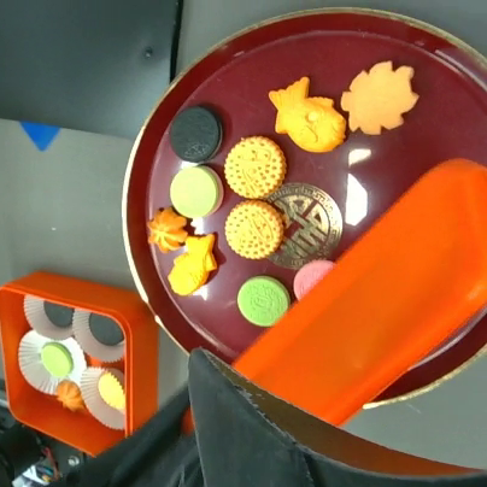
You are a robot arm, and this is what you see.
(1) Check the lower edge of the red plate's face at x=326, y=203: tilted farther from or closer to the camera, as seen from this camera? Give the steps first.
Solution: Normal (right, down, forward): (-0.34, 0.24, -0.91)
Result: farther from the camera
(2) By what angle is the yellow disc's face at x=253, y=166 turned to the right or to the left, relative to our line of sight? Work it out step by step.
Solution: Normal (right, down, forward): (-0.34, 0.22, -0.91)
Result: 19° to the left
